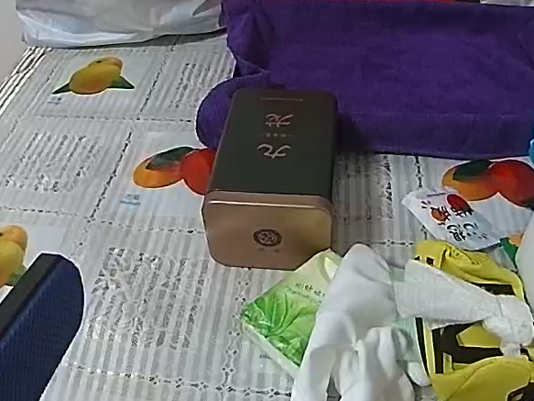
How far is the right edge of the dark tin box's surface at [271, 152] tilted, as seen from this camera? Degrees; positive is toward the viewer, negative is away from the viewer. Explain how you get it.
Normal (right, down, forward): [-0.05, -0.68, -0.73]
Result: 4
